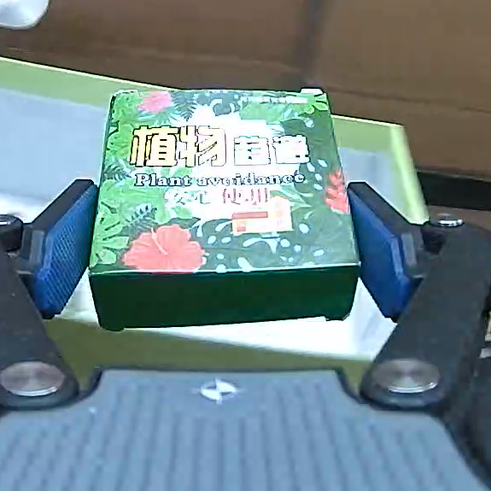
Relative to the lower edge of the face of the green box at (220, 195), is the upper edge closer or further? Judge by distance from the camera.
Further
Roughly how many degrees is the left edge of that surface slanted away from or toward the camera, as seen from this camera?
2 deg toward the camera
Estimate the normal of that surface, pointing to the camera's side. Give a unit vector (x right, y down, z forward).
(0.05, -0.60, -0.80)
